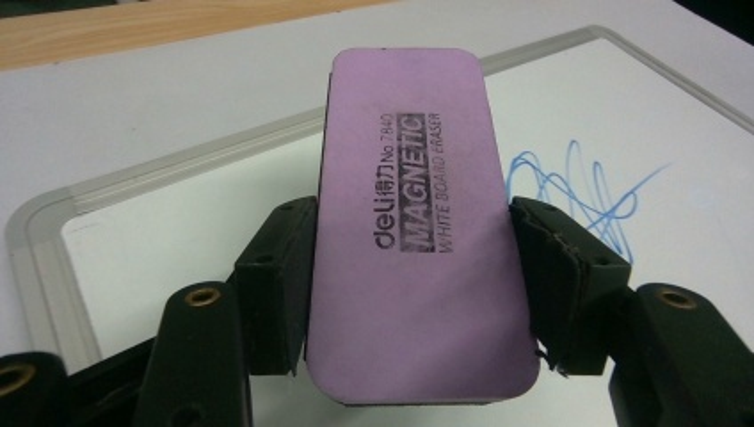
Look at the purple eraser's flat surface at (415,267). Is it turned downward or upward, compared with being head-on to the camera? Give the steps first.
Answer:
Normal (right, down, forward): [0.03, -0.43, -0.90]
Result: up
